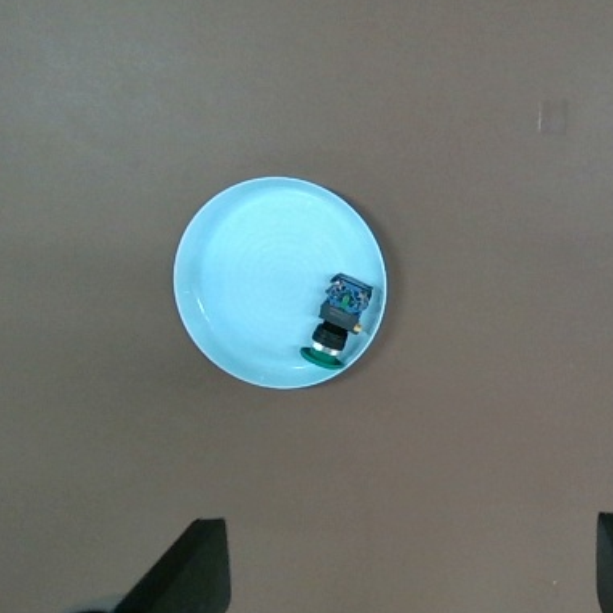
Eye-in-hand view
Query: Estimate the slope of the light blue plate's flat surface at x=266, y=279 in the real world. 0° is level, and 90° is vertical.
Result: 0°
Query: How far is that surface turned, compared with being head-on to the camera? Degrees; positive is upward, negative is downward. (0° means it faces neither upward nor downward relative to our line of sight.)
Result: -8
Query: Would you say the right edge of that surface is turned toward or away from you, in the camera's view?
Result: toward me
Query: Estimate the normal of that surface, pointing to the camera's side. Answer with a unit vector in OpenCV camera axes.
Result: [-0.24, 0.18, -0.95]
